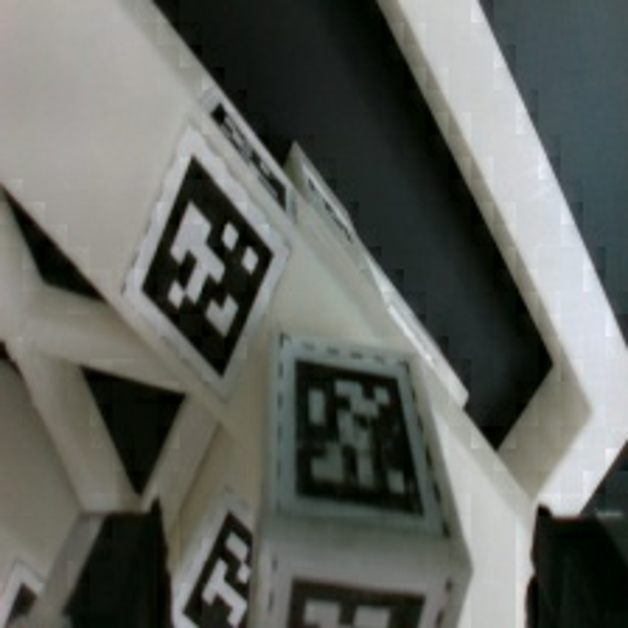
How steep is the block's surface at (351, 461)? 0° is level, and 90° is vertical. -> 77°
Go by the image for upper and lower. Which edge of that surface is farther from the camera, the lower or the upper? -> upper
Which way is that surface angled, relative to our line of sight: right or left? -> right
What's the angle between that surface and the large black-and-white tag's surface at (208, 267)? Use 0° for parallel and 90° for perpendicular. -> 77°
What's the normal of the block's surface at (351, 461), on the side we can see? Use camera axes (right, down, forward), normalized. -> x=0.14, y=-0.84, z=-0.52
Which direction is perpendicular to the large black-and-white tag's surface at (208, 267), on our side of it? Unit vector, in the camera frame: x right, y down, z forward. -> x=0.06, y=0.32, z=-0.94
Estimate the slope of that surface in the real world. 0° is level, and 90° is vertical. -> 3°
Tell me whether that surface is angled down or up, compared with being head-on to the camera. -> down
